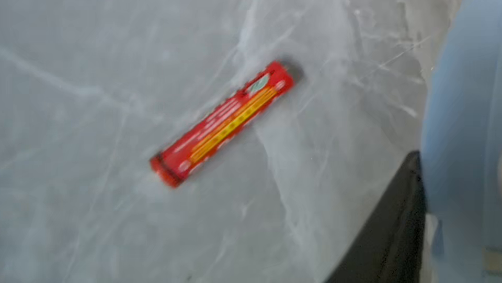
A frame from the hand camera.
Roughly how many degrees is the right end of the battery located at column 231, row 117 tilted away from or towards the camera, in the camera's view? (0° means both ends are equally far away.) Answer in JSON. {"direction": "towards", "degrees": 1}
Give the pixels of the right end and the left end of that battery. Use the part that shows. column 288, row 69 and column 159, row 178
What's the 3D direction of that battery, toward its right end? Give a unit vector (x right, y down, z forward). x=0.73, y=-0.68, z=-0.01
